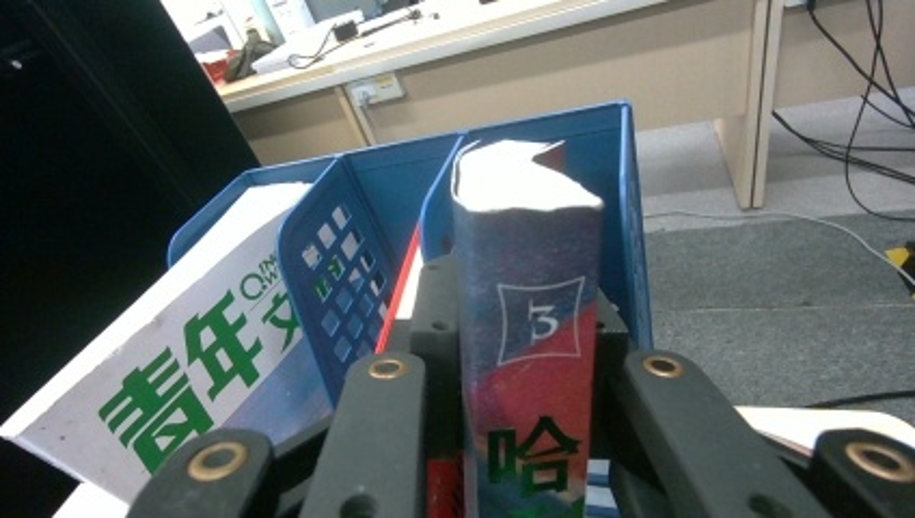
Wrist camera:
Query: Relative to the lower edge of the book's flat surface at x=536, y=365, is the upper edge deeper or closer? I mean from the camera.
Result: Closer
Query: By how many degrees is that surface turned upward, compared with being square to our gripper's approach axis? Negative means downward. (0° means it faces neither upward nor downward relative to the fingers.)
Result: 1
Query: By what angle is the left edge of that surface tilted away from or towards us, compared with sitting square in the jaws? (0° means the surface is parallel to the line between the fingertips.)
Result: 3° towards
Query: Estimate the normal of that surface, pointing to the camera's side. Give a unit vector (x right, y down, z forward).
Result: [0.06, 0.29, -0.96]
